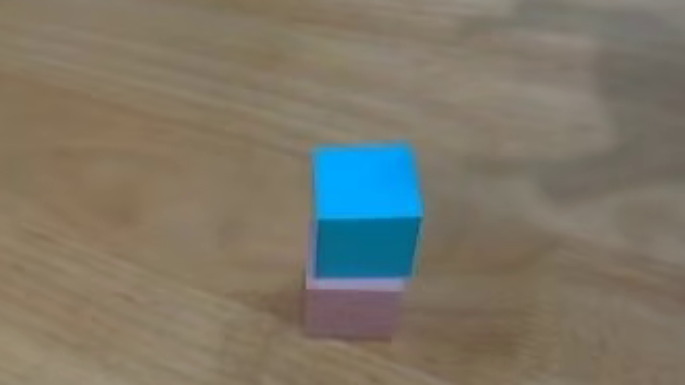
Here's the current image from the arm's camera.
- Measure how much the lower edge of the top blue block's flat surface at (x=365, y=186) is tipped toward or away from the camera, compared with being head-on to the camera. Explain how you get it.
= Normal (right, down, forward): [0.04, -0.67, -0.74]
Result: Toward by 43°.
